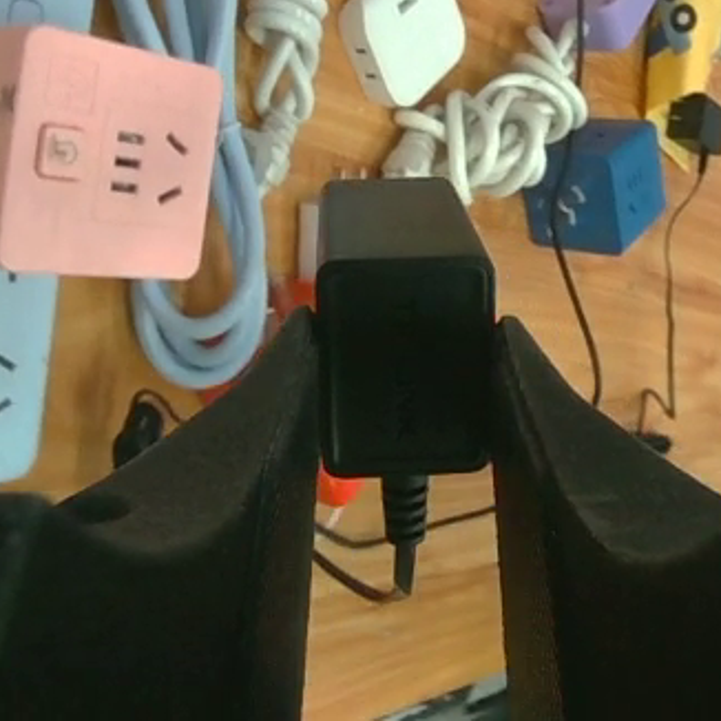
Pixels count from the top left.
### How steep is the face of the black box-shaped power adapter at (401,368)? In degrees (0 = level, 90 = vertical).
46°

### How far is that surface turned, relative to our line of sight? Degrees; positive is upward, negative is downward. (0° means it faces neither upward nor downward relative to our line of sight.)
-25

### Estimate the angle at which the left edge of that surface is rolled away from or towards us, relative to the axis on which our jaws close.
6° towards us

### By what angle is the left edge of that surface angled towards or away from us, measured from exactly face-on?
5° towards us

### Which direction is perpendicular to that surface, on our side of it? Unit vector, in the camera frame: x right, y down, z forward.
x=0.04, y=0.42, z=-0.91

